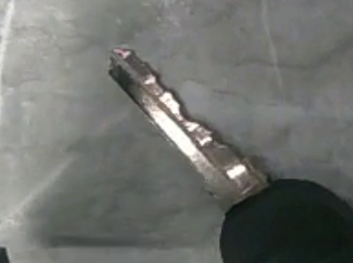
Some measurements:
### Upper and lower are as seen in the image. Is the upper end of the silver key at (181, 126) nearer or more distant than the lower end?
Nearer

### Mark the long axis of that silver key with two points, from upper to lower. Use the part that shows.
(110, 52) and (251, 200)

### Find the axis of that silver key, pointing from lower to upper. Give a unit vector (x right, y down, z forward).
[-0.67, -0.71, -0.22]

